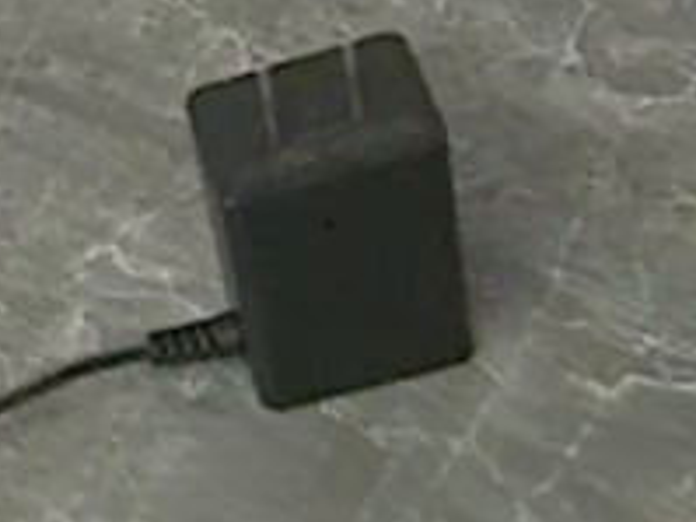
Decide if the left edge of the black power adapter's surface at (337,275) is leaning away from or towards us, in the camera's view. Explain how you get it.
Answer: Normal (right, down, forward): x=0.27, y=0.68, z=-0.68
Result: towards us
